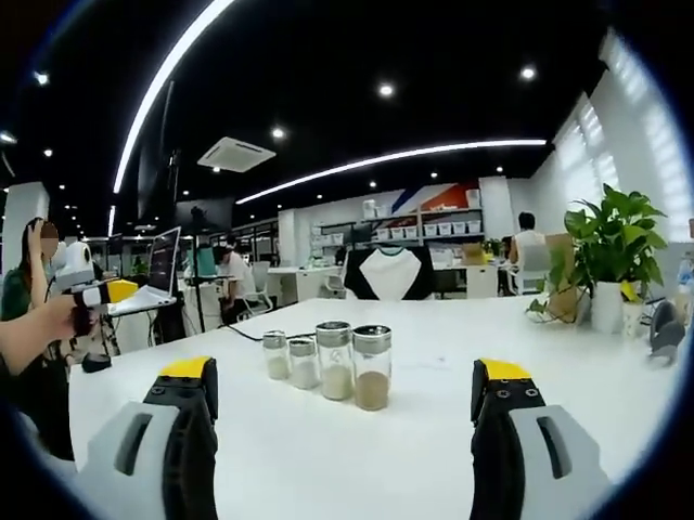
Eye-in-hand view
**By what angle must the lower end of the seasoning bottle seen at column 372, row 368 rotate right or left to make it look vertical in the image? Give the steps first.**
Ends: lower column 370, row 410; upper column 374, row 325
Result: turn it 3 degrees right

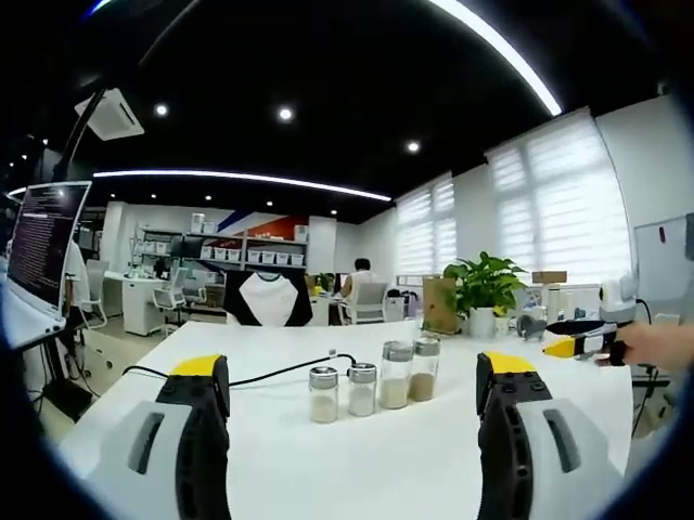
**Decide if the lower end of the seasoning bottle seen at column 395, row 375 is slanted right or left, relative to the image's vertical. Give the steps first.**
Ends: lower column 389, row 408; upper column 400, row 341
Result: left

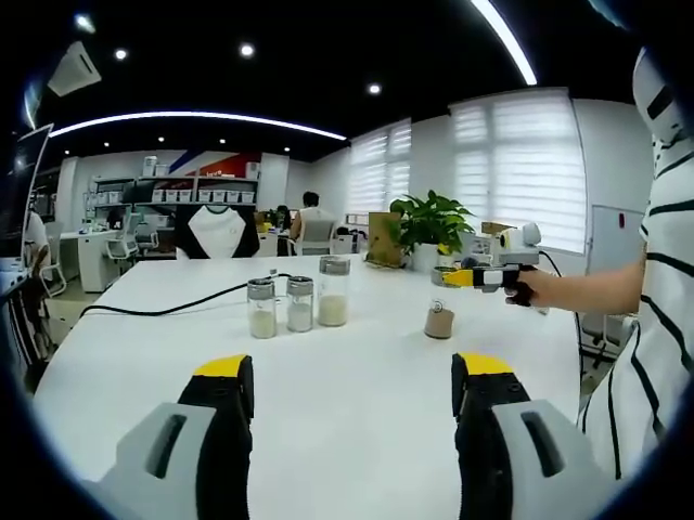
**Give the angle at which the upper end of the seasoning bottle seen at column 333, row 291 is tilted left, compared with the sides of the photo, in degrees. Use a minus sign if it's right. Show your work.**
Ends: upper column 334, row 256; lower column 332, row 325
Result: -2

